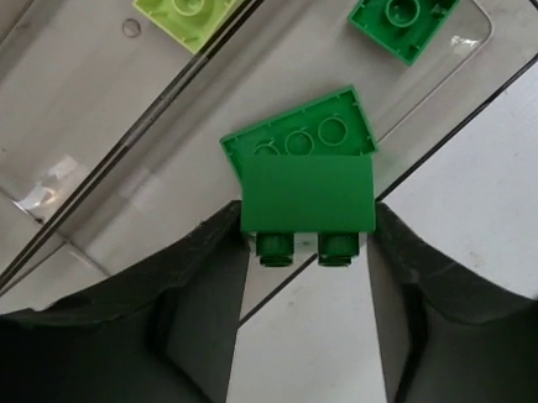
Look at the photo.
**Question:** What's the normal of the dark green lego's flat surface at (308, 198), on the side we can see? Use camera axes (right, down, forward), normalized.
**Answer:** [-0.11, -0.09, -0.99]

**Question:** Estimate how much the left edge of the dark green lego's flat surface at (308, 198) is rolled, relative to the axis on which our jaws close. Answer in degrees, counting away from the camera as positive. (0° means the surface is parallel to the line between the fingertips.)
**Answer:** 0

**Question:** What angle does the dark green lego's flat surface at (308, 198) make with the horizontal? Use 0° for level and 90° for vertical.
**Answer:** 27 degrees.

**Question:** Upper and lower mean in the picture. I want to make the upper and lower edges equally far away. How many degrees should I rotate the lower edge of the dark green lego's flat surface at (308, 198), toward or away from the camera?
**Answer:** Turn it away from the camera by 6 degrees.

